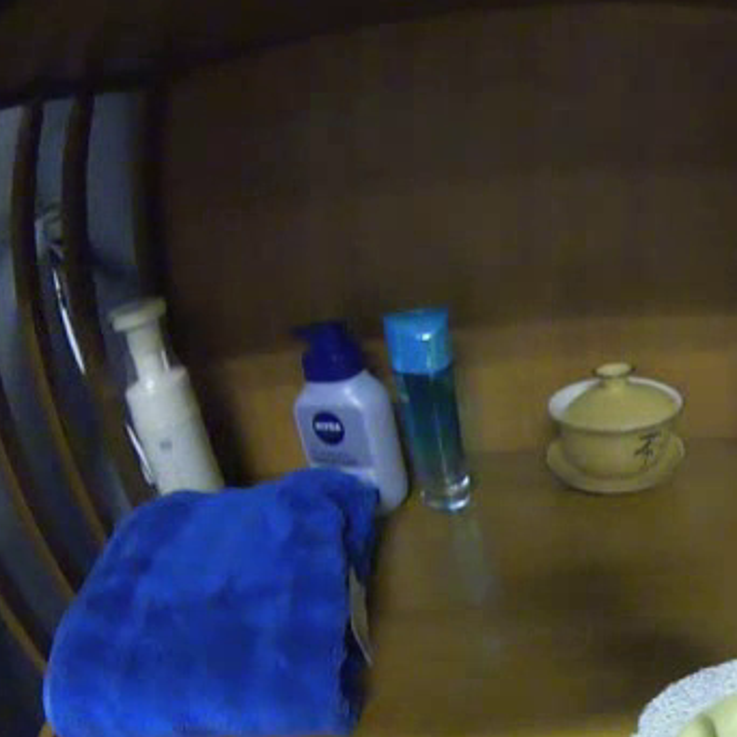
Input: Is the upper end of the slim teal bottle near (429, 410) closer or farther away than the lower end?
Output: closer
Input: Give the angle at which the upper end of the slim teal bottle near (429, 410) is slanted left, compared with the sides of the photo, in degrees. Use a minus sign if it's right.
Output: 9
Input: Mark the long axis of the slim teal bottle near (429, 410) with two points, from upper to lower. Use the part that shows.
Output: (415, 309) and (448, 511)
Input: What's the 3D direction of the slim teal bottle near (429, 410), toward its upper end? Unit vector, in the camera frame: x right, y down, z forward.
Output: [-0.18, -0.95, -0.27]
